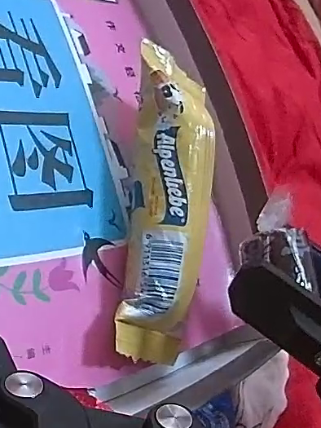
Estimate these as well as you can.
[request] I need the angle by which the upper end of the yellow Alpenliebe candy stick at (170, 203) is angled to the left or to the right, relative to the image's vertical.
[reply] Right by 7 degrees.
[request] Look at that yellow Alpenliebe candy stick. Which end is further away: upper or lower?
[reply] Upper.
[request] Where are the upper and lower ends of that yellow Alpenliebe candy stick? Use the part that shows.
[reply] (178, 40) and (141, 363)
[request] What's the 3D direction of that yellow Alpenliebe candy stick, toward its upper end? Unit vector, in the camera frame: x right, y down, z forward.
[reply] x=0.12, y=-0.95, z=0.29
